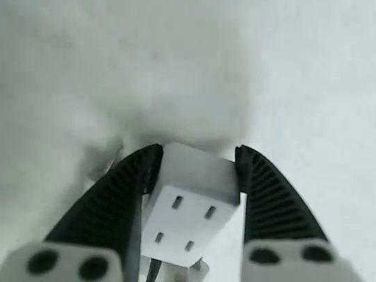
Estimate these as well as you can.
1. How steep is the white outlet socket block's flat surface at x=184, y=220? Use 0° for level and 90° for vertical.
8 degrees
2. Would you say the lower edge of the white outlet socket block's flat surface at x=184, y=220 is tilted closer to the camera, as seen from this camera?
No
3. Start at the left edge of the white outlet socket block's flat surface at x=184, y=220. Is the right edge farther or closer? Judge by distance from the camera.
Closer
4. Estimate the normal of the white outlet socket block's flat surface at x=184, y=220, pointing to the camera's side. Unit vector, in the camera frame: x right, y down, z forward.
[-0.08, 0.63, -0.78]
